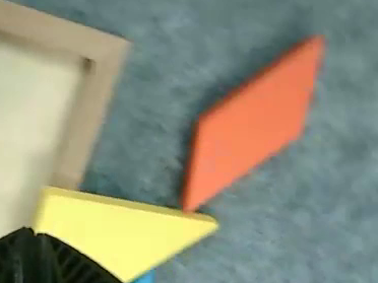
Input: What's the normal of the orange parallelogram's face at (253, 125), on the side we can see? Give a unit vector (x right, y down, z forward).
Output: (0.26, 0.21, -0.94)
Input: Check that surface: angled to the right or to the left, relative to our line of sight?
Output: Right.
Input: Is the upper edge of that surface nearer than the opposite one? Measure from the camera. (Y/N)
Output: Y
